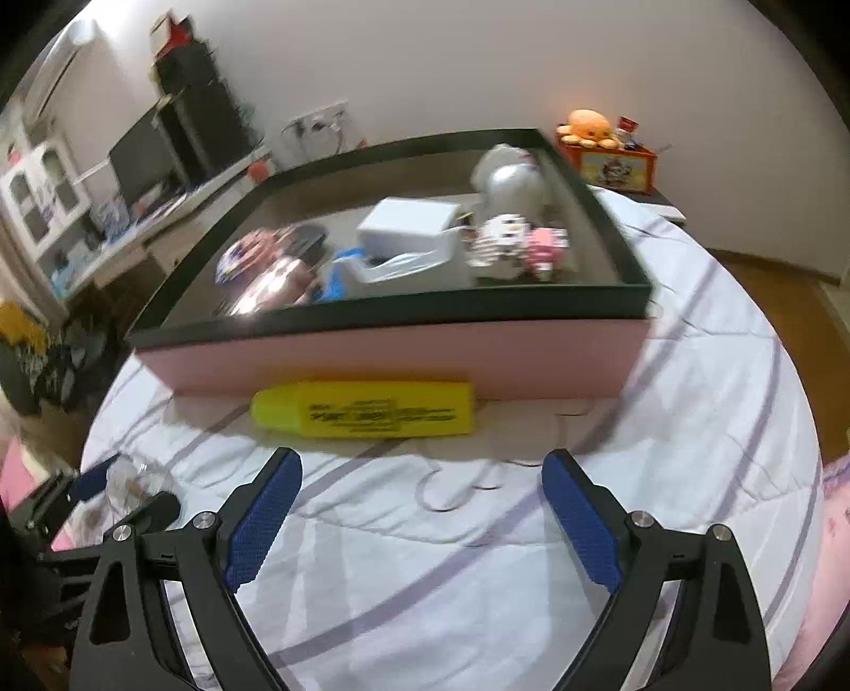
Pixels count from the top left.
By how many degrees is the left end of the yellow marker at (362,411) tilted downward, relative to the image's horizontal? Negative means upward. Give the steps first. Ends: left (251,409); right (475,409)
Result: 0
